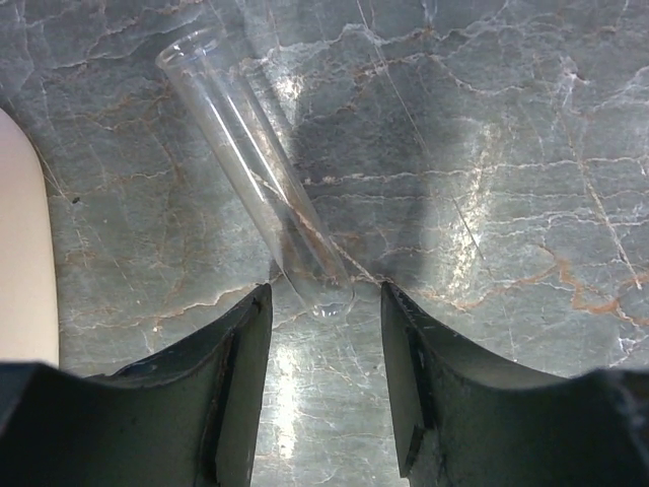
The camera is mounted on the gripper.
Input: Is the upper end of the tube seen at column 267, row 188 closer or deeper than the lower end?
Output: closer
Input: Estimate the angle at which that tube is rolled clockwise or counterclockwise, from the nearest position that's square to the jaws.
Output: 28° counterclockwise
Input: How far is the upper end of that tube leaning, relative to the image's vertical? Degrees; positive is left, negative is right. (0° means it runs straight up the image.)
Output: 28
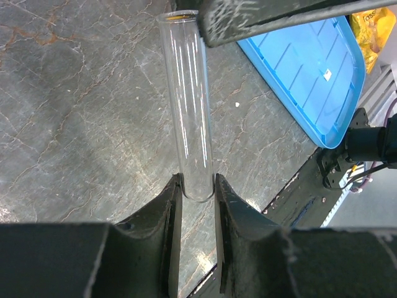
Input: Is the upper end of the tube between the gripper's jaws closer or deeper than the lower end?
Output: closer
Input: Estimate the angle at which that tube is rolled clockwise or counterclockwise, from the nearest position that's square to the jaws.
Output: 5° counterclockwise
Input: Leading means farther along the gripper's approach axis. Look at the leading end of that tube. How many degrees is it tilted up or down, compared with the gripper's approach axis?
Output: 65° up
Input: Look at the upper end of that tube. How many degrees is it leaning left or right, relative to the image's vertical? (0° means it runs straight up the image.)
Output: 6° left
